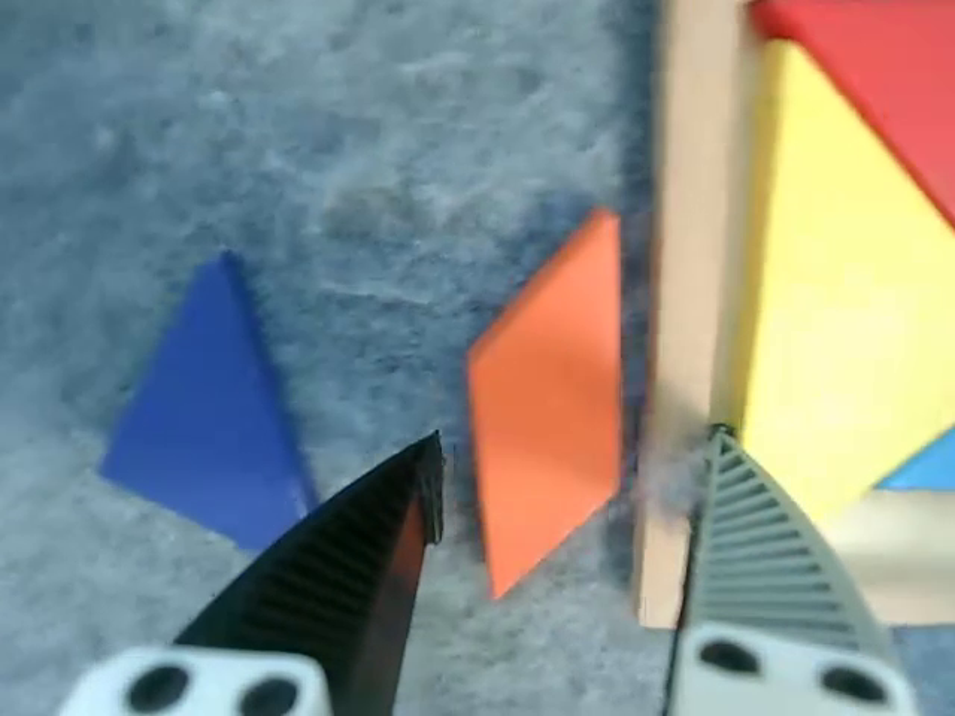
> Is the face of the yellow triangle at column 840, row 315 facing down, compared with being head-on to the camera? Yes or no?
Yes
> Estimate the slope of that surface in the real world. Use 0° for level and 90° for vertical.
2 degrees
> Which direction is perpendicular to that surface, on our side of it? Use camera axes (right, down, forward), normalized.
x=-0.03, y=0.35, z=-0.94
